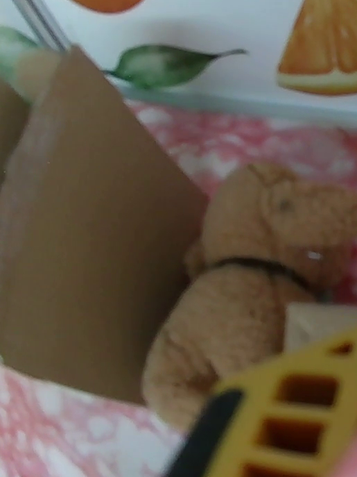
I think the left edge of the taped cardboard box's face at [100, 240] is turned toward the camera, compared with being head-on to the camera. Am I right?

yes

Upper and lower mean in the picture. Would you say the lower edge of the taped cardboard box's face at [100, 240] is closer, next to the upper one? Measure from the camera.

no

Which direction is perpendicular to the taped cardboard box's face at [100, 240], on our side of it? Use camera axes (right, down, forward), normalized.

x=0.76, y=0.14, z=-0.64

